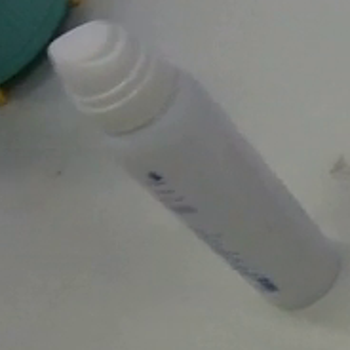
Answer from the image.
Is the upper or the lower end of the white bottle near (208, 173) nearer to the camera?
upper
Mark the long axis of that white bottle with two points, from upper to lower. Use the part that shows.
(72, 26) and (321, 295)
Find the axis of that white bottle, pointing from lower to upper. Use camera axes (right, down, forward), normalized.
x=-0.55, y=-0.59, z=-0.59
